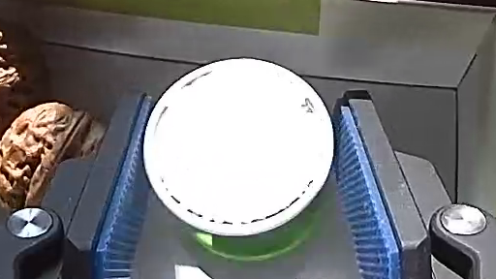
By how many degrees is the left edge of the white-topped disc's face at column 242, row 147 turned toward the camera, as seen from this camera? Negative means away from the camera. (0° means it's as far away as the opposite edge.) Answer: -4
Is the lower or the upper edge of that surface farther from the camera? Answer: The upper edge
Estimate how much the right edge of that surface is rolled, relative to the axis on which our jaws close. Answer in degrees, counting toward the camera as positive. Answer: 5
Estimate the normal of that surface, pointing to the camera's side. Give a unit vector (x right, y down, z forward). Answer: [-0.06, -0.31, -0.95]
